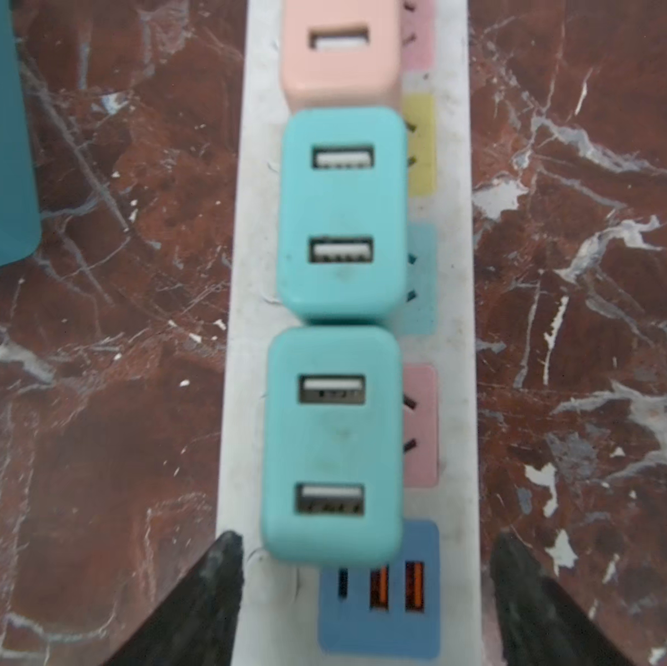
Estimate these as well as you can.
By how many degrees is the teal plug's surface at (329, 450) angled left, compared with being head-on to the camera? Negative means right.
10
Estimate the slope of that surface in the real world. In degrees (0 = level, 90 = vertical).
1 degree
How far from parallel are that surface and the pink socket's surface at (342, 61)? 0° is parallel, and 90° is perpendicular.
1 degree
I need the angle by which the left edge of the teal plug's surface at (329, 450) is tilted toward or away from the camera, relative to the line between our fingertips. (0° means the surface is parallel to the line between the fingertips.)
away by 6 degrees
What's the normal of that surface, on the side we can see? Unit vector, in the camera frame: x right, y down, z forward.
x=-0.17, y=-0.14, z=-0.98
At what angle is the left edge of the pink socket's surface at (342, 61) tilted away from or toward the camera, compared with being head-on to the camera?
away by 10 degrees
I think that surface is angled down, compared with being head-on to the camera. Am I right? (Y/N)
N
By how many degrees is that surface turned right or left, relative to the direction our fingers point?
left by 7 degrees
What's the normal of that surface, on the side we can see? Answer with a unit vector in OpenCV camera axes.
x=-0.17, y=-0.16, z=-0.97
